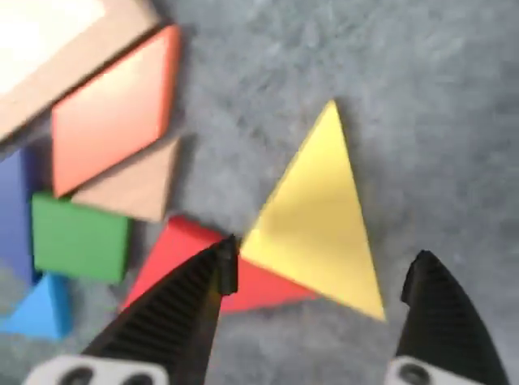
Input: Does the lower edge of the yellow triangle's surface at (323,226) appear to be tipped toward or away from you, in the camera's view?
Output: away from me
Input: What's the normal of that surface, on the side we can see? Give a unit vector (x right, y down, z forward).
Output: (-0.03, 0.43, -0.90)
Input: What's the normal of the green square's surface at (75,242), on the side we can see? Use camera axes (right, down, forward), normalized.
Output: (0.00, 0.45, -0.89)
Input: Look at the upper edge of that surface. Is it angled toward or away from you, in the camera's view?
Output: toward me
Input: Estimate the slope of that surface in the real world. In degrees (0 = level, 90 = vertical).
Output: 4°
